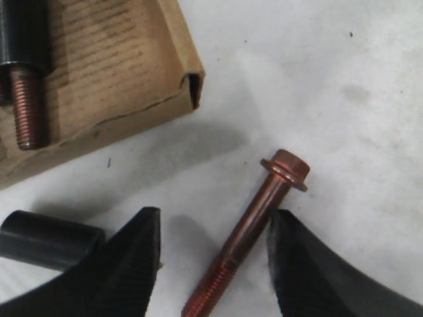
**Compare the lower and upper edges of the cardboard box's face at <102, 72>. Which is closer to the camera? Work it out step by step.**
Normal (right, down, forward): [-0.01, -0.10, -1.00]
Result: lower

